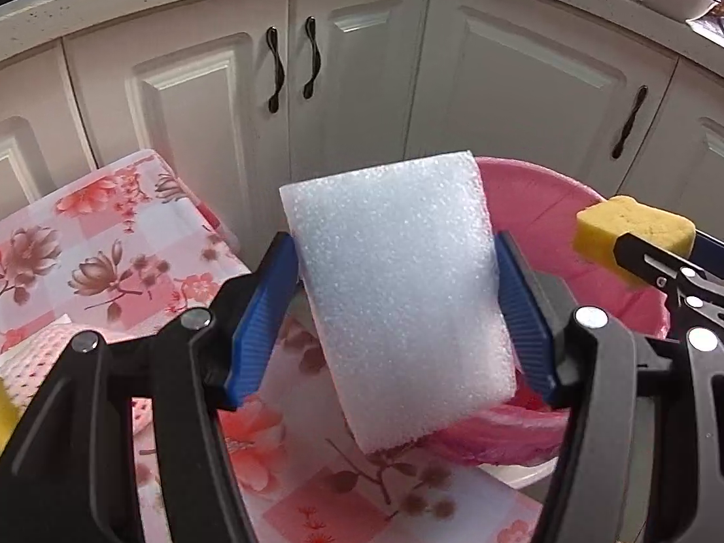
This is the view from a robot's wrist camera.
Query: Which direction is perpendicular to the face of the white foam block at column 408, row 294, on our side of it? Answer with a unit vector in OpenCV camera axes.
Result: [0.00, 0.12, -0.99]
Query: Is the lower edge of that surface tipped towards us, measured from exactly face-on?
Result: no
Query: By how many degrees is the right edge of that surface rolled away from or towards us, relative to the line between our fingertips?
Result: away from us by 3°
